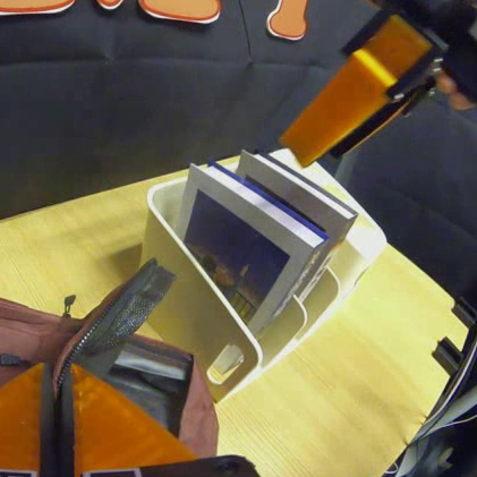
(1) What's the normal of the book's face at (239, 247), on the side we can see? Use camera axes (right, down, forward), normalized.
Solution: (-0.66, 0.26, -0.71)
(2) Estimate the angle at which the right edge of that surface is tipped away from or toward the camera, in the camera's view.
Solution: Toward by 43 degrees
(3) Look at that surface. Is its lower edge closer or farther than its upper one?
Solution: Farther
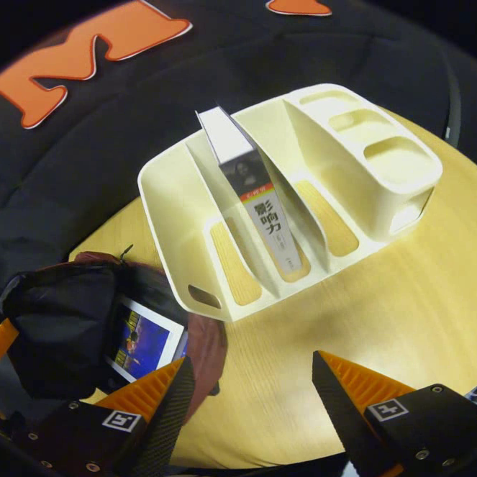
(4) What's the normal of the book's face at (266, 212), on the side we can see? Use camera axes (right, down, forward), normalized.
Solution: (0.26, 0.76, -0.59)
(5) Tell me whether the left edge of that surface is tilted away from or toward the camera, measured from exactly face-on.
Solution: Toward
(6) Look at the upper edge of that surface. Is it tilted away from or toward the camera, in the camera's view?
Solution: Toward
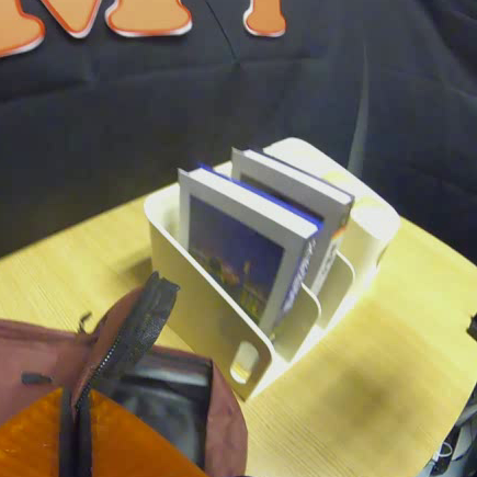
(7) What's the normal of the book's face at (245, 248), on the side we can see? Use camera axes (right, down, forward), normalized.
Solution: (-0.69, 0.35, -0.64)
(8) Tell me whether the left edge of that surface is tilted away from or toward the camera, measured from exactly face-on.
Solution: Away
